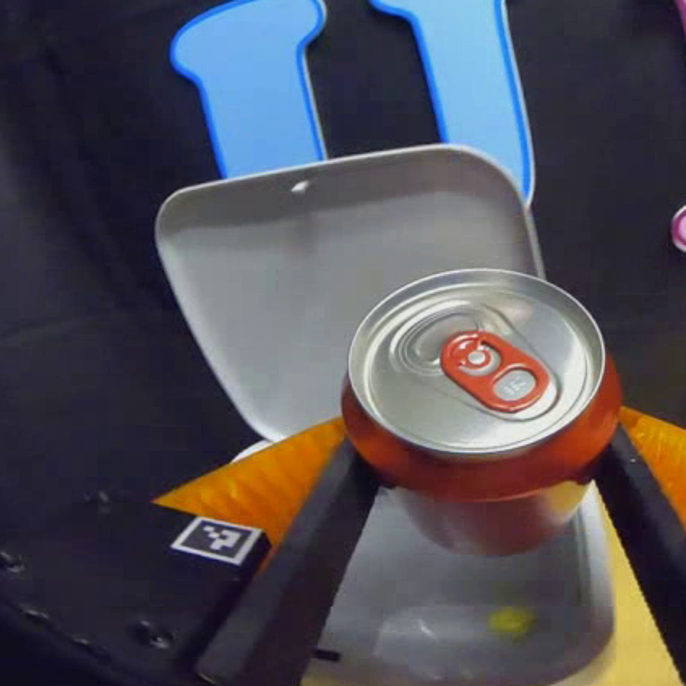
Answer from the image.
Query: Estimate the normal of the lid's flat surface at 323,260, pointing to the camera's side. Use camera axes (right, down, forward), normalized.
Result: x=-0.27, y=0.58, z=-0.77
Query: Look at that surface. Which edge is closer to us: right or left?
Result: right
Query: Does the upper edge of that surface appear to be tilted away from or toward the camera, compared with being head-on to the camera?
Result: toward
